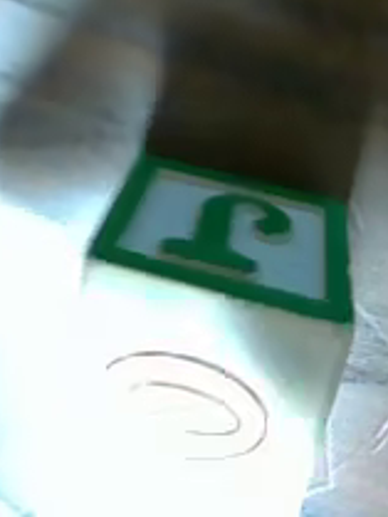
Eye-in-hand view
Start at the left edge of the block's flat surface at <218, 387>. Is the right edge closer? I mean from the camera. Yes.
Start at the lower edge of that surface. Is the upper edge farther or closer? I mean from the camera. Closer.
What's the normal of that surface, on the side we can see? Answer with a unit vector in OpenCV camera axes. (-0.15, 0.52, -0.84)
